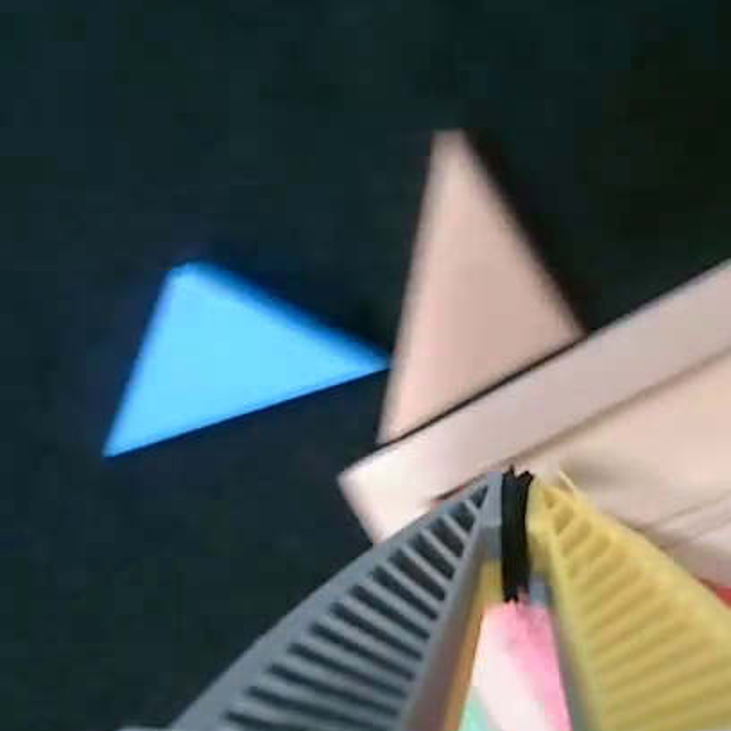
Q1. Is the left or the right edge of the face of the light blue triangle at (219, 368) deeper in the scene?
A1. left

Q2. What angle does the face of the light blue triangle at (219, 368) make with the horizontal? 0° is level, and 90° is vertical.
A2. 2°

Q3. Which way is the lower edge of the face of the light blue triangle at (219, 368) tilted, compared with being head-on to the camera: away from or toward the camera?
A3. away

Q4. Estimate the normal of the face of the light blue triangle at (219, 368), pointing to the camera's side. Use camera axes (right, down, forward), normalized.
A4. [-0.34, 0.19, -0.92]

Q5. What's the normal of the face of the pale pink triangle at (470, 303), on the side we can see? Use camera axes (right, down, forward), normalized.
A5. [-0.35, 0.18, -0.92]

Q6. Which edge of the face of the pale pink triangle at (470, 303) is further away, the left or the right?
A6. left

